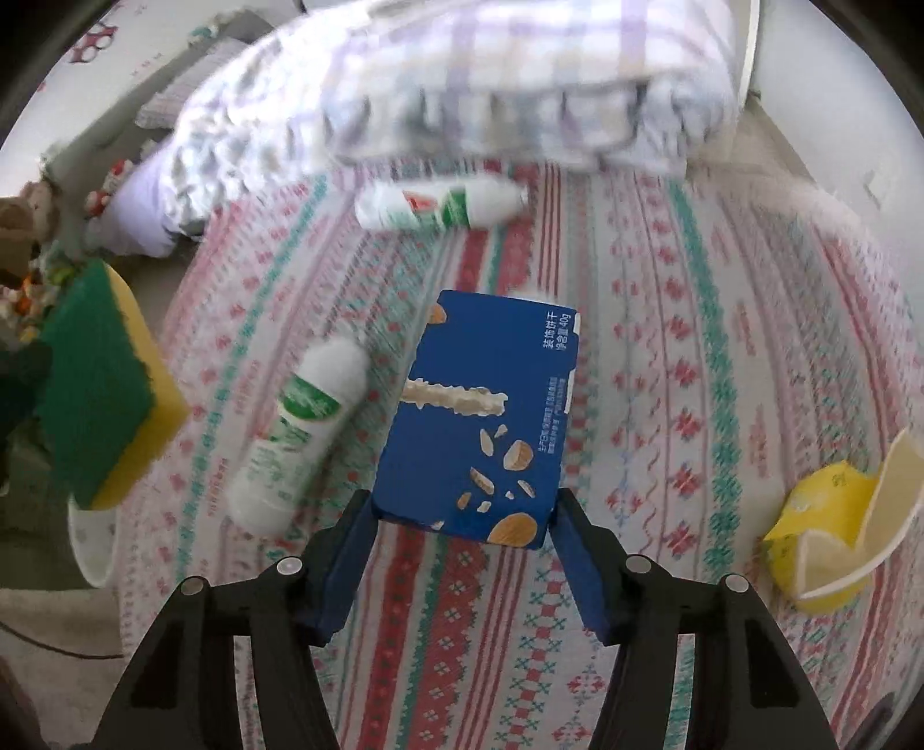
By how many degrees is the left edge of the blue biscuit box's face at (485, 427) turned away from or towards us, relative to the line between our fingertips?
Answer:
away by 5°
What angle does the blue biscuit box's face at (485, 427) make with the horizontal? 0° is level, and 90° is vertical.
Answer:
5°
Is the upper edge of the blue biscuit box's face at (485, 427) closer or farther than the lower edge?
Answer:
farther
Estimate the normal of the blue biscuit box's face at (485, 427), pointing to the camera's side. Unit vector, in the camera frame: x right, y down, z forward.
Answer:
[-0.10, -0.42, -0.90]
